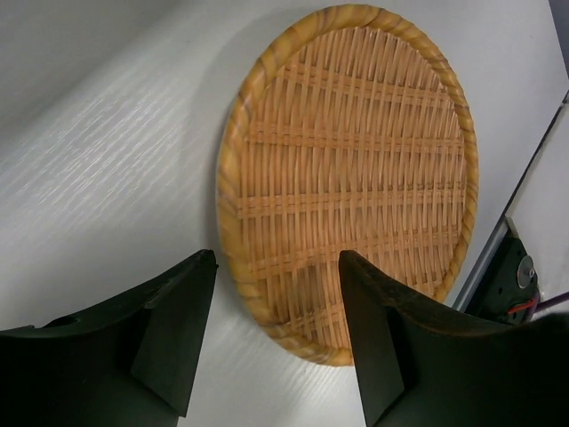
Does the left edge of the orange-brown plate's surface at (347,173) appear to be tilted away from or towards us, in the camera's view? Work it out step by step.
Normal (right, down, forward): x=0.53, y=0.08, z=-0.84
Result: Towards us.

